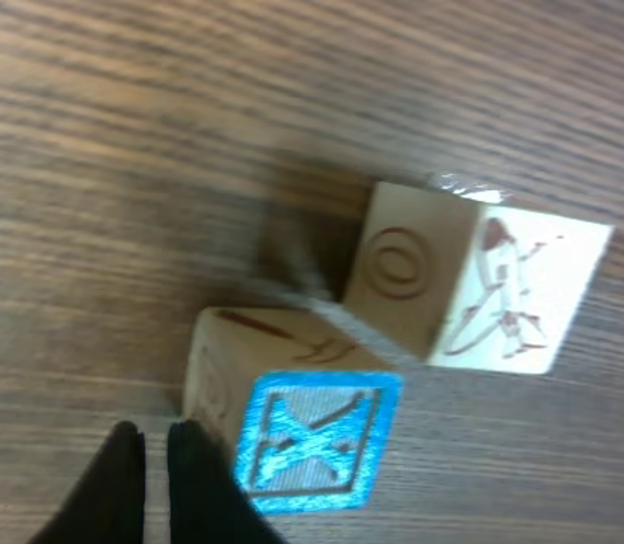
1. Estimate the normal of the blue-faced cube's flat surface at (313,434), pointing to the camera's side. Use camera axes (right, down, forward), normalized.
[0.44, 0.21, -0.87]
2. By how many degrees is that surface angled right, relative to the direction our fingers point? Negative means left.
10
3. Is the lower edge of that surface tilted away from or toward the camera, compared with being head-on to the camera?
away from the camera
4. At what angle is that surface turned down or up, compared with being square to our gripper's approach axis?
14° up
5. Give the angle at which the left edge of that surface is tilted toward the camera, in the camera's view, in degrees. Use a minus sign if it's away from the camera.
29
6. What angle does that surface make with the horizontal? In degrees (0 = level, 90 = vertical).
5°
